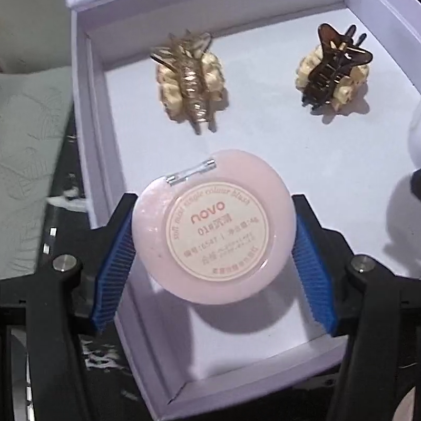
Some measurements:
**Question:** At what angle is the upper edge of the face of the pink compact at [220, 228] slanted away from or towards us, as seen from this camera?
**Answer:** Away by 14 deg

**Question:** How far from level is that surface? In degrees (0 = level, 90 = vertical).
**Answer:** 4 deg

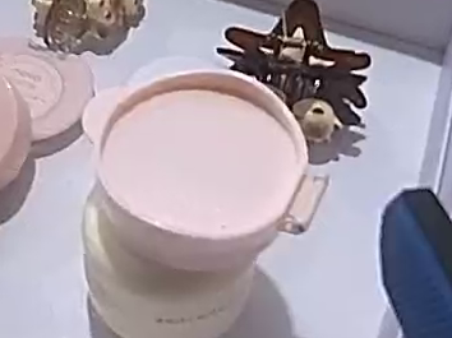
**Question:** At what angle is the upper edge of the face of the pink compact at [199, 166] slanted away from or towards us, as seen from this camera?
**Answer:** Away by 39 deg

